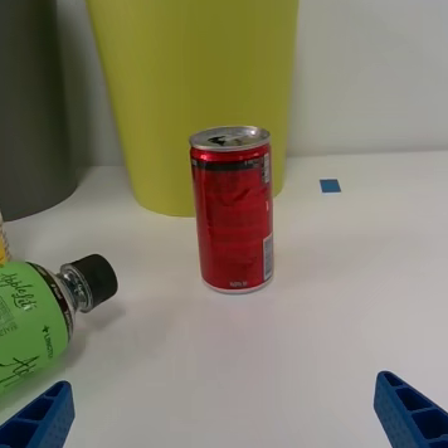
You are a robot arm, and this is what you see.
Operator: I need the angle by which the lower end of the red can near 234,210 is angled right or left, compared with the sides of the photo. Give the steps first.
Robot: Ends: lower 238,292; upper 230,126
Result: Right by 3 deg.
